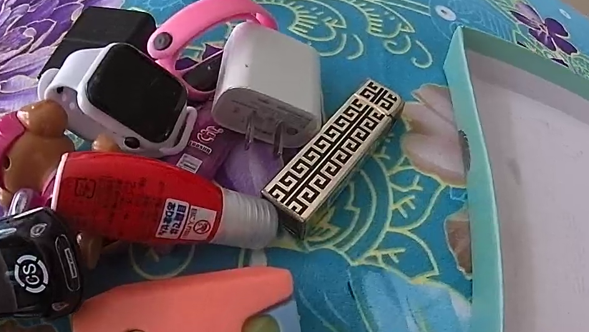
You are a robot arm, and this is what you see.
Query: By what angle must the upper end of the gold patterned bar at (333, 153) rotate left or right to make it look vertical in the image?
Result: Turn it 39 degrees left.
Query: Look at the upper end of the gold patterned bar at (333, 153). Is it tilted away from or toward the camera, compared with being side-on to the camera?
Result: Away from the camera.
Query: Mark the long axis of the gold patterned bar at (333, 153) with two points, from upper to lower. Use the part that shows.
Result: (387, 85) and (277, 220)
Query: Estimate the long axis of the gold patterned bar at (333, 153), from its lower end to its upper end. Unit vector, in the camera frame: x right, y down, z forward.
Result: x=0.58, y=-0.65, z=0.49
